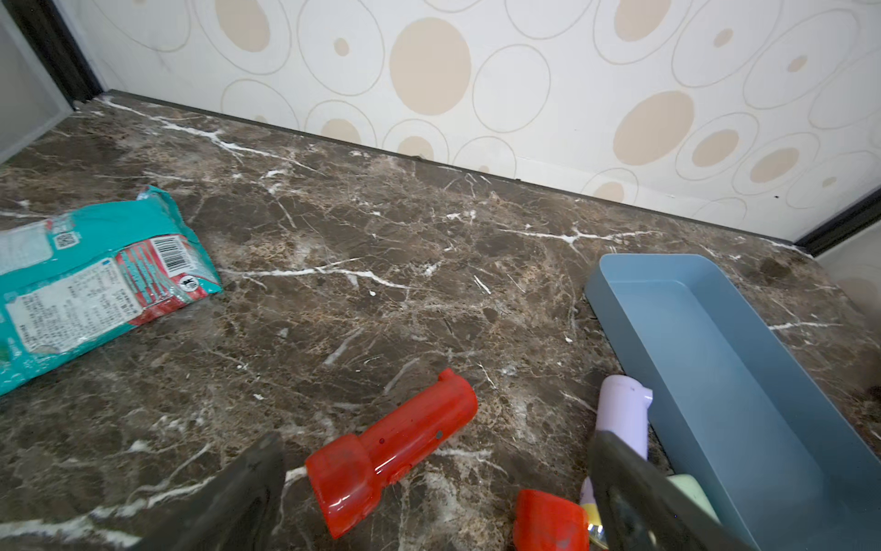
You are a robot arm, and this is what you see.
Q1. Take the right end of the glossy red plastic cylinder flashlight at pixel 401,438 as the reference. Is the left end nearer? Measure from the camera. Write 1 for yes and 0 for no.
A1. 1

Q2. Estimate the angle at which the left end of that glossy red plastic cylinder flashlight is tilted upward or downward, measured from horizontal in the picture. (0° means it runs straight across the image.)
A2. Downward by 38°.

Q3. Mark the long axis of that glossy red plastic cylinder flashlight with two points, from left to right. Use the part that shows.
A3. 318,503 and 469,385

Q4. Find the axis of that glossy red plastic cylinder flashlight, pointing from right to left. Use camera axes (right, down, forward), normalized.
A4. x=-0.74, y=0.31, z=-0.59

